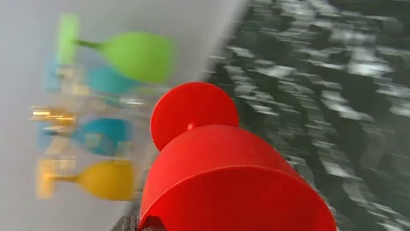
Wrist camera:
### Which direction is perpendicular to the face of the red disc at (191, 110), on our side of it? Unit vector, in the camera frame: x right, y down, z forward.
x=0.11, y=0.05, z=-0.99

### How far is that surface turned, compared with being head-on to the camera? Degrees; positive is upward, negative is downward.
-2

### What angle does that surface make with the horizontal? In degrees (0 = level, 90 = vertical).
61°

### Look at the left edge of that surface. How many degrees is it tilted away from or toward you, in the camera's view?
4° toward me

